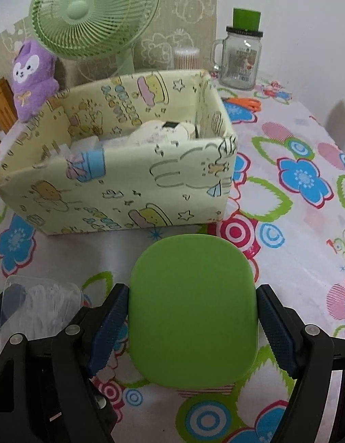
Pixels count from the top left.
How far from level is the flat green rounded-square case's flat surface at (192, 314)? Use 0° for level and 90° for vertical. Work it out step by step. Normal (right, down, forward): [-0.11, -0.47, -0.87]
Up: [-0.08, -0.51, -0.85]
Result: 3°
